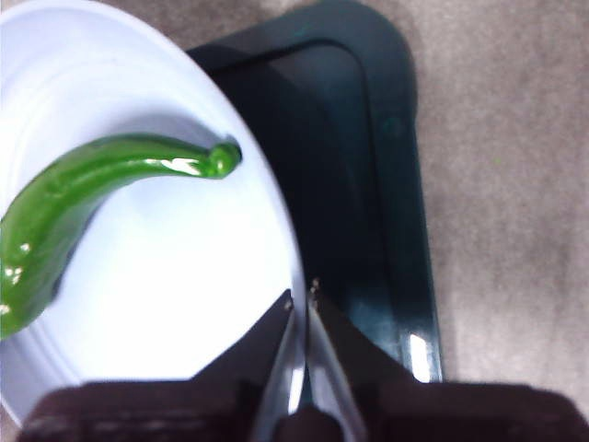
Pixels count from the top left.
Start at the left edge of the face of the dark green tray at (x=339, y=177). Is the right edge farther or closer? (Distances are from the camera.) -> closer
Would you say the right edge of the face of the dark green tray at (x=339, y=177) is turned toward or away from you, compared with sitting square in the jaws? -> toward
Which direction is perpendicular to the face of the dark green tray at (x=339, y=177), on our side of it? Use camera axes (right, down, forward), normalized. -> x=-0.48, y=0.17, z=-0.86
